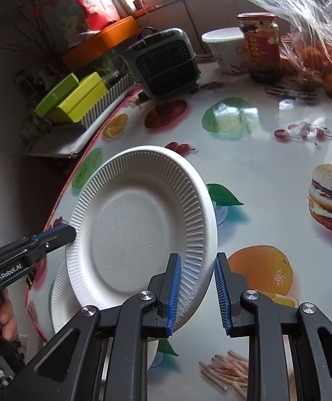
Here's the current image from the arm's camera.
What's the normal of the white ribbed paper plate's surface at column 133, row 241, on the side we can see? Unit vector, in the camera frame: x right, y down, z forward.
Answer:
x=-0.50, y=-0.31, z=-0.81
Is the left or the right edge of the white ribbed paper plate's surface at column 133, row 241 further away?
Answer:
Left
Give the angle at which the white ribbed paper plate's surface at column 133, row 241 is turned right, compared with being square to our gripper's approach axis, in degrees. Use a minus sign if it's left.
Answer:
-25
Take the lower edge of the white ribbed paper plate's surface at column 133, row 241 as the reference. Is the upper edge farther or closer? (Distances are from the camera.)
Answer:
Farther
